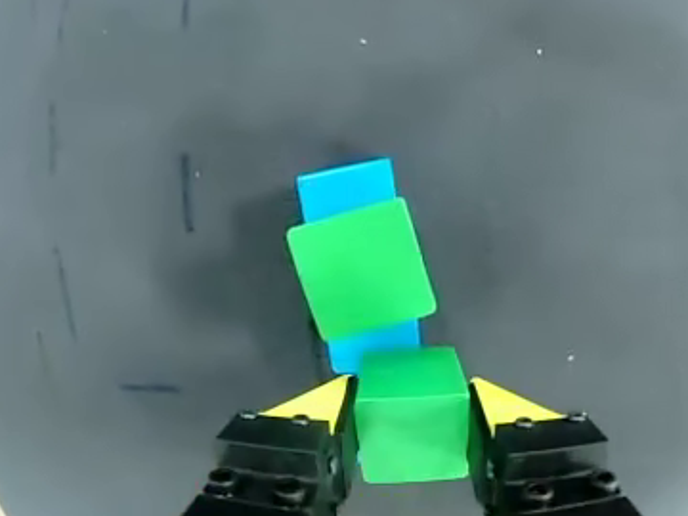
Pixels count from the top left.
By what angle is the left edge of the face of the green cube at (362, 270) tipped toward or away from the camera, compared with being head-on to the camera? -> 2° away.
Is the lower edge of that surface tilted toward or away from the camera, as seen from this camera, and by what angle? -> 9° away.
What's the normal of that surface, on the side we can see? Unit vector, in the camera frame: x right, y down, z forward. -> (-0.07, 0.13, -0.99)
